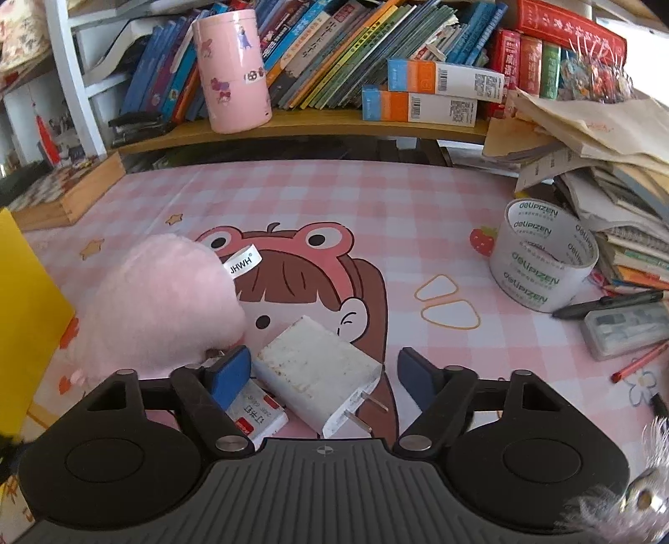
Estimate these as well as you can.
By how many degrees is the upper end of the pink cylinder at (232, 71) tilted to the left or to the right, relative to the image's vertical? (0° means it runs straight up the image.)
7 deg left
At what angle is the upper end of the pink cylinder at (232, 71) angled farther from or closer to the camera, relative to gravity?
1 deg farther
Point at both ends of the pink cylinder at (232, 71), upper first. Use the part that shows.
(226, 12) and (240, 131)
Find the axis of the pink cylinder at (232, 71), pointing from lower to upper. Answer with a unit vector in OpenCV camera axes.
[-0.01, -0.74, -0.68]
